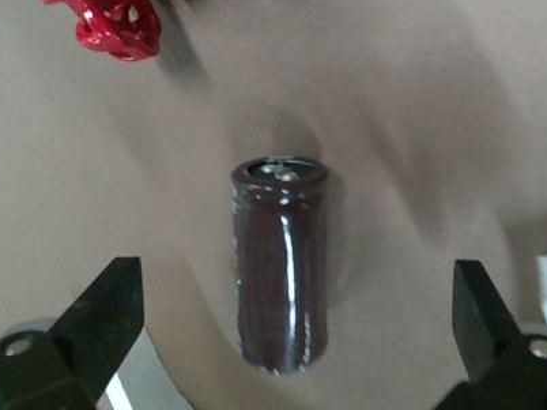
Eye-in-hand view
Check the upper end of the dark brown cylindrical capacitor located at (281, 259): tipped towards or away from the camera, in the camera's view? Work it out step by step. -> Ends: upper (279, 157); lower (283, 372)
Axis, lower to upper (right, down, forward): x=-0.03, y=-0.95, z=-0.31
Result: towards the camera
